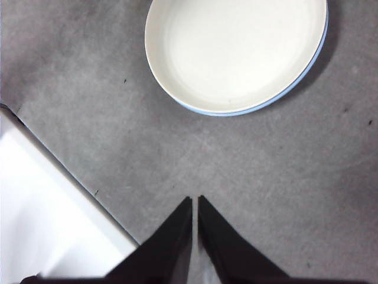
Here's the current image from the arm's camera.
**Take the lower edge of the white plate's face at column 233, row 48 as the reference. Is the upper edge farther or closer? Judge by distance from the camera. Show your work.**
Normal (right, down, forward): x=-0.40, y=-0.19, z=-0.90
Result: Farther.

